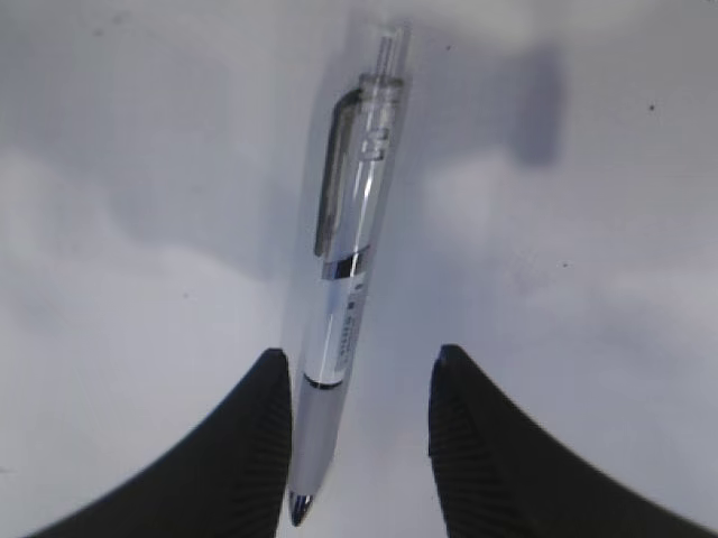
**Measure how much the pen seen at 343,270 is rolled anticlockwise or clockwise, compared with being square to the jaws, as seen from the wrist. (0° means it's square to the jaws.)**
8 degrees clockwise

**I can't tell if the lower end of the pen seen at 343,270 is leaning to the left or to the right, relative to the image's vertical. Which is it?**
left

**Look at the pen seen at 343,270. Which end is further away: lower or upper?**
lower

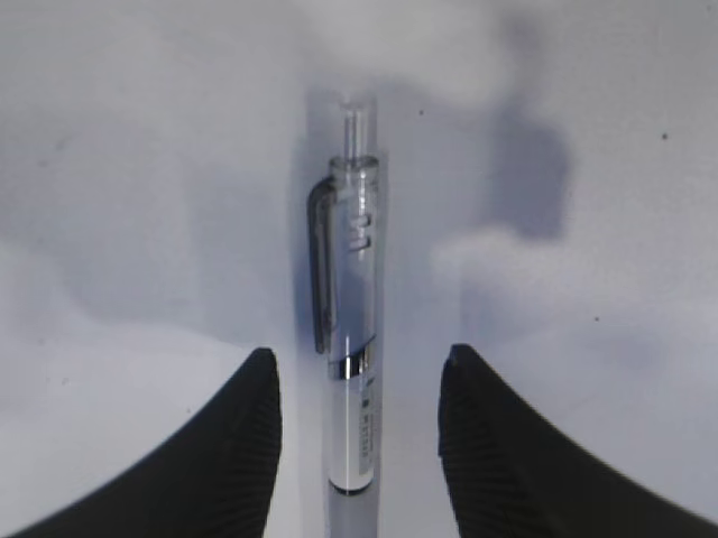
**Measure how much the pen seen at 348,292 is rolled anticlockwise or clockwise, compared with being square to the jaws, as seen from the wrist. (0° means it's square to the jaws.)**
0 degrees

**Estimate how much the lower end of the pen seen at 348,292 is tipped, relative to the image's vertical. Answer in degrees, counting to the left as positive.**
0

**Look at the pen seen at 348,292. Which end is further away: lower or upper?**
lower

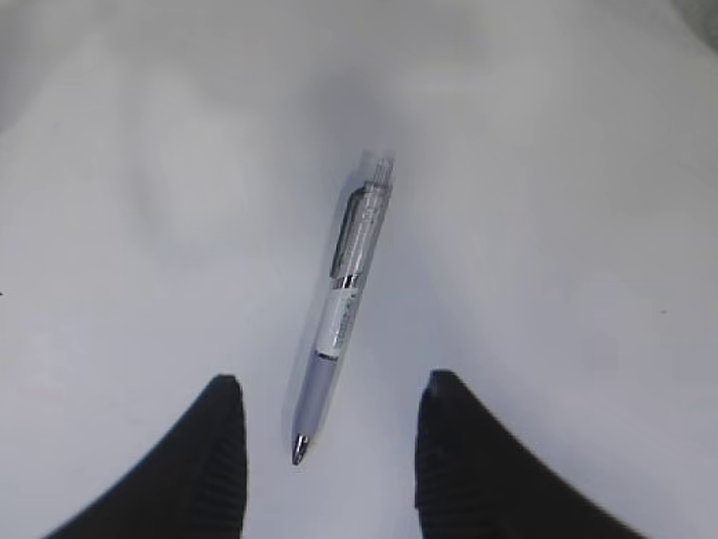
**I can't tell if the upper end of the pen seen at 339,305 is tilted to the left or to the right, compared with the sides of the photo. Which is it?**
right

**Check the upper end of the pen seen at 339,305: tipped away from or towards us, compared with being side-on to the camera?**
towards

